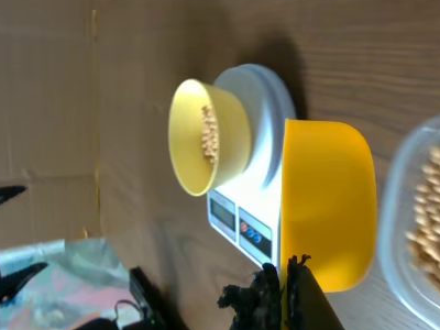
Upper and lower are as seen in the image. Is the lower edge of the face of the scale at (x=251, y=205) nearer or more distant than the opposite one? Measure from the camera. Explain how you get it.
Normal (right, down, forward): x=-0.87, y=0.20, z=-0.45
Result: more distant
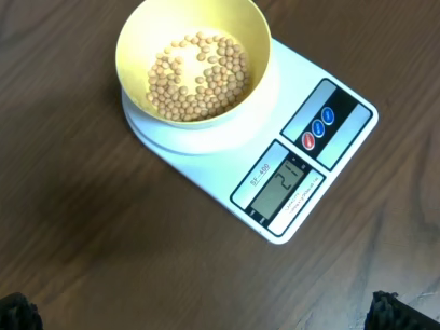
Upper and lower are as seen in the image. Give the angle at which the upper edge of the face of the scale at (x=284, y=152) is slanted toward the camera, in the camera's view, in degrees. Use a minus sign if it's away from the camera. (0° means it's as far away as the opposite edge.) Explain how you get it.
Normal (right, down, forward): x=0.00, y=-0.23, z=-0.97
Result: -15
